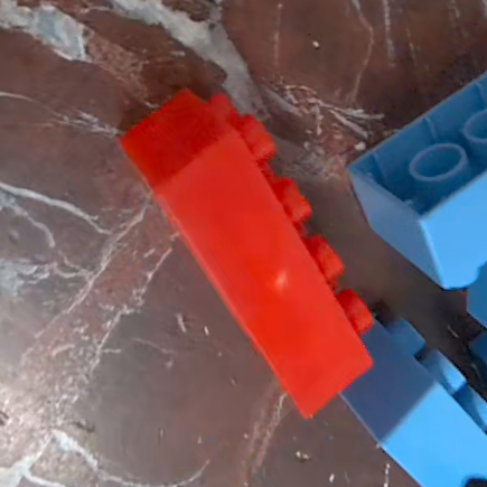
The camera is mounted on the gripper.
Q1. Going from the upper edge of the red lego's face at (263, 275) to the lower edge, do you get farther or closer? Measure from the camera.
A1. Farther.

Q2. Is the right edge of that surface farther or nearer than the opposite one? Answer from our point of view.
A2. Farther.

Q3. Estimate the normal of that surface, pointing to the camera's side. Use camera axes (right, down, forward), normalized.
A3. (0.36, 0.41, -0.84)

